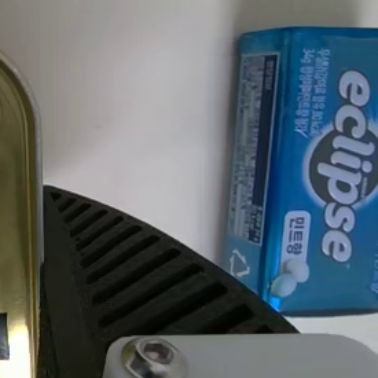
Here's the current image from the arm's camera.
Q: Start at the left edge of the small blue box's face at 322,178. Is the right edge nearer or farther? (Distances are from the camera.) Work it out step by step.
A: Normal (right, down, forward): x=0.49, y=0.16, z=-0.86
Result: Farther
